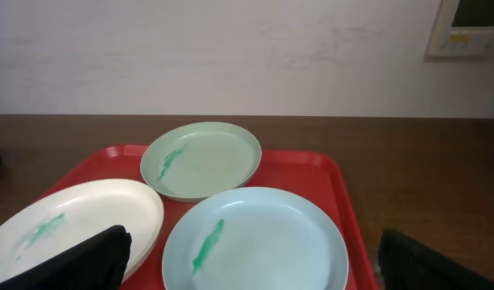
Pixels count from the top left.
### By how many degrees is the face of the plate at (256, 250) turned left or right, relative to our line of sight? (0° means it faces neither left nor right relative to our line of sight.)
1° left

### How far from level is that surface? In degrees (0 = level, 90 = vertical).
3°

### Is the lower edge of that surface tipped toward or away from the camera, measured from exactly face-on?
Toward

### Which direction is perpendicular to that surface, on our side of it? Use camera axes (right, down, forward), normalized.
(-0.03, -0.84, -0.54)

